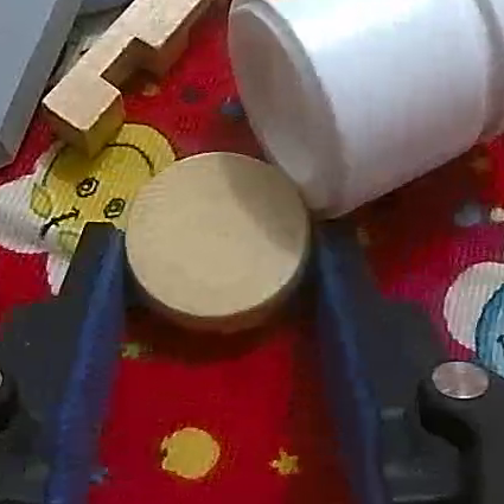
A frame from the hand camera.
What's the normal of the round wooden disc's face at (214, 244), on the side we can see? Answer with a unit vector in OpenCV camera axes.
[-0.06, -0.34, -0.94]
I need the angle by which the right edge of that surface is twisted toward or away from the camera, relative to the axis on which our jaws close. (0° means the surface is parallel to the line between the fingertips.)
Toward by 5 degrees
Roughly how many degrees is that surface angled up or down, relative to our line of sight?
Up by 20 degrees
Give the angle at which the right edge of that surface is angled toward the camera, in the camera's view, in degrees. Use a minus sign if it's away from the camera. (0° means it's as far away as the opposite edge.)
6
